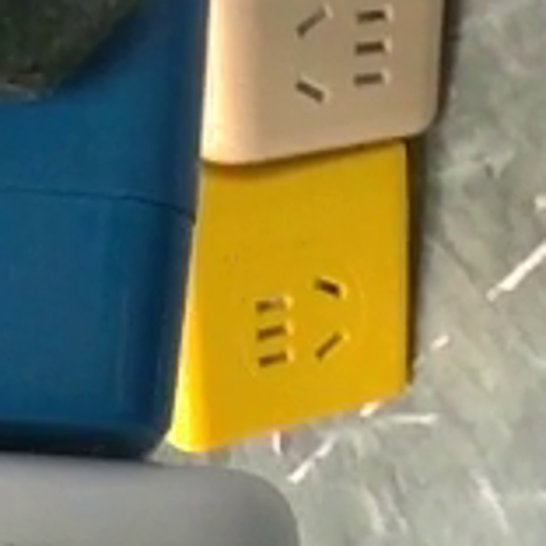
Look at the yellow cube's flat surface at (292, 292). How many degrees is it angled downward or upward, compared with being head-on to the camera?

17 degrees down.

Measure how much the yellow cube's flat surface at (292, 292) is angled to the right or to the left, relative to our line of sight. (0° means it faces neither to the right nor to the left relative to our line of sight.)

33 degrees right.

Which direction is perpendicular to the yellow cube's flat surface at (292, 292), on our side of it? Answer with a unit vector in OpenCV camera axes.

[0.52, 0.24, -0.82]

